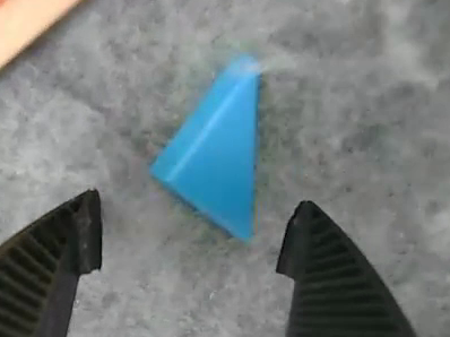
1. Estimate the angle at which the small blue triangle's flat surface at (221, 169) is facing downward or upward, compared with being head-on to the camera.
down by 25°
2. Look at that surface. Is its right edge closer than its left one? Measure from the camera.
no
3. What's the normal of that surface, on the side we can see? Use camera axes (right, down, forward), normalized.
[0.50, 0.37, -0.78]
